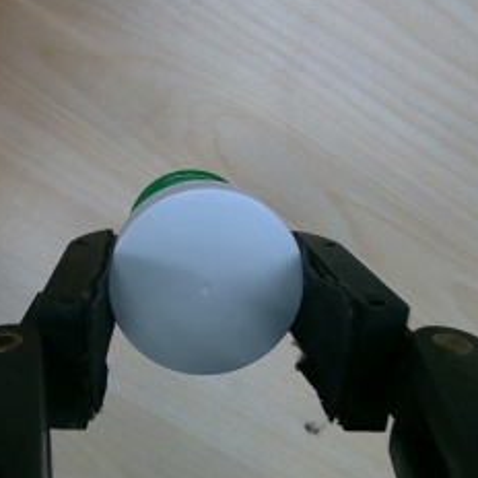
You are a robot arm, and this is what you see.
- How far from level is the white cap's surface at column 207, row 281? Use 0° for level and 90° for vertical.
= 1 degree
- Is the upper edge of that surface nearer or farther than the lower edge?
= nearer
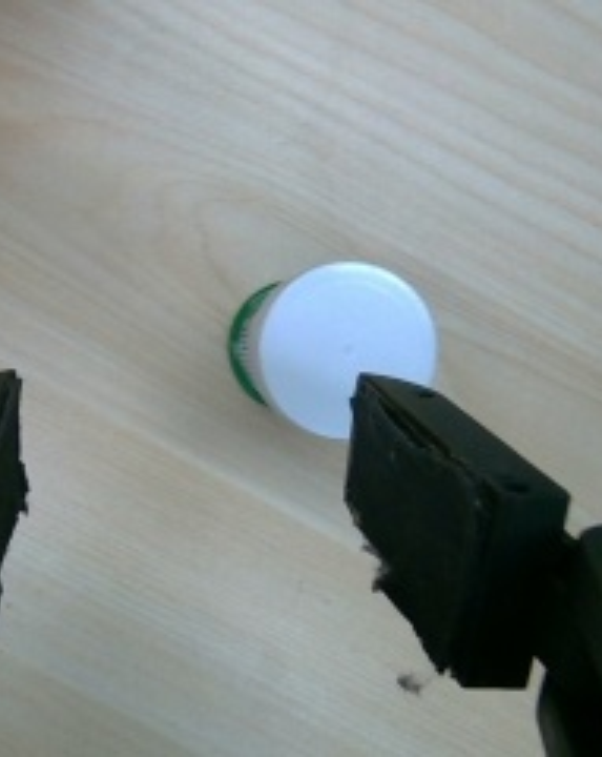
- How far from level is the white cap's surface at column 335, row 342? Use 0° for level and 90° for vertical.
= 2 degrees
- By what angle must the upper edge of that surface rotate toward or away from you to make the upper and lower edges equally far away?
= turn it 2 degrees away from me
